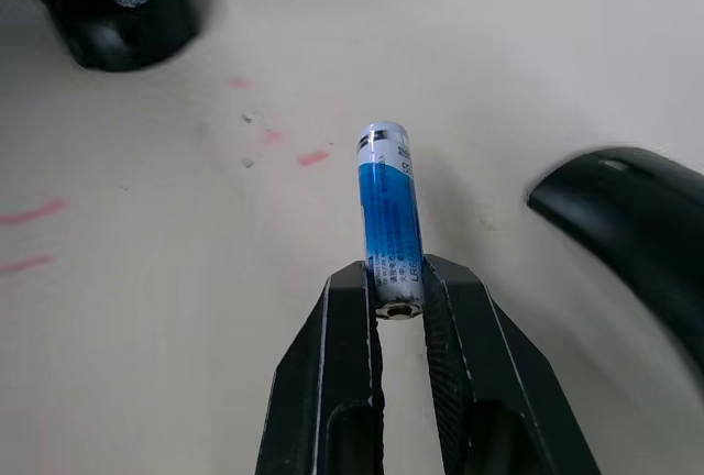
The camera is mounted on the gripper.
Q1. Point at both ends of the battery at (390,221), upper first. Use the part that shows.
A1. (378,122) and (401,318)

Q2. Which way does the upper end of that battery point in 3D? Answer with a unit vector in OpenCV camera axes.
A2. x=-0.06, y=-0.88, z=0.48

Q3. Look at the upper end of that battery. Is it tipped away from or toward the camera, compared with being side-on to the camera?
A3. Away

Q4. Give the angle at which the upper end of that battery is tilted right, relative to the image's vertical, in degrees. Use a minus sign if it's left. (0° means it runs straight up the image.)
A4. -6

